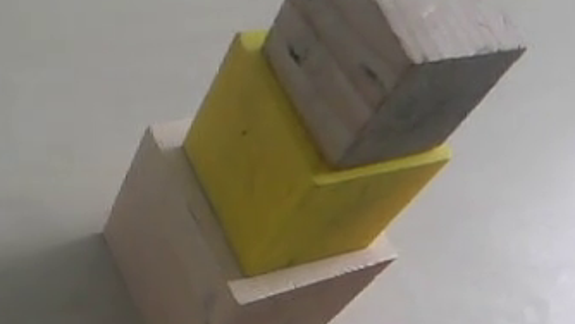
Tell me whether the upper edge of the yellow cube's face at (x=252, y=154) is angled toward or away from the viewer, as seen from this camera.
toward

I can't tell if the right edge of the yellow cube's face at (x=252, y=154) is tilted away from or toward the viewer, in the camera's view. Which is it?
toward

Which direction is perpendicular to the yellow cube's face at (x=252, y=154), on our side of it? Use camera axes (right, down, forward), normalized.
x=-0.79, y=0.13, z=-0.60

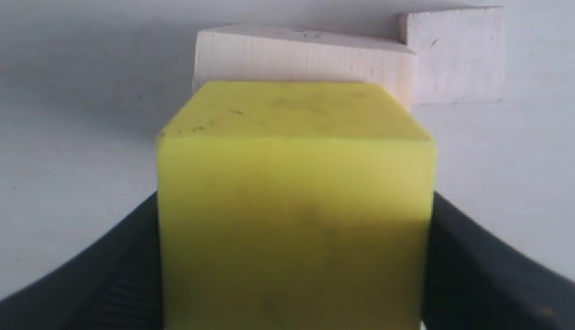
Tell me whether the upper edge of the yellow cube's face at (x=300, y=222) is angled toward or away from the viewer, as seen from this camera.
toward

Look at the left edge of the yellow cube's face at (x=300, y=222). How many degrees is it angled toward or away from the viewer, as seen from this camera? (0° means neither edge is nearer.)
2° toward

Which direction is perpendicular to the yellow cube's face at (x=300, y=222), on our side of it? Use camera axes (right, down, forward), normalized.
x=0.00, y=0.33, z=-0.94

